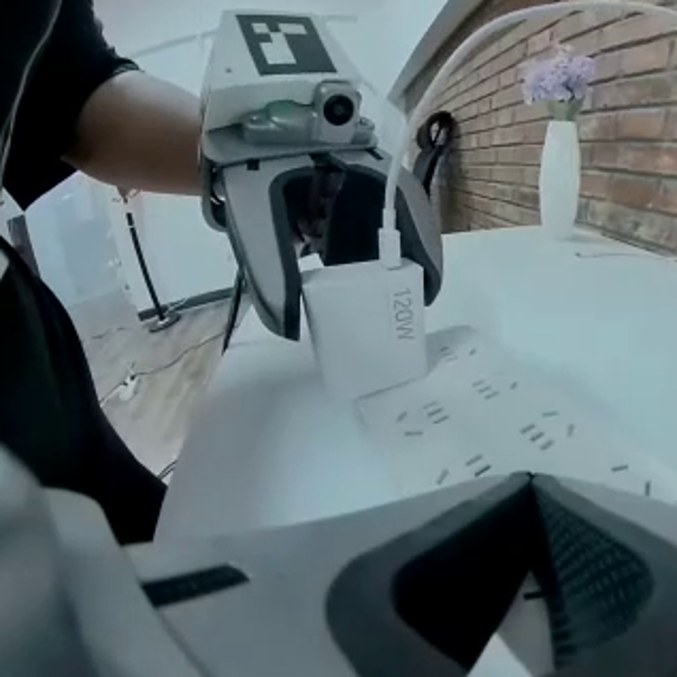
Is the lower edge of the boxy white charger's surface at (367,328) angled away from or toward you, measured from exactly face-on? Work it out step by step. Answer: Normal (right, down, forward): [0.14, 0.48, -0.87]
Result: Away from me.
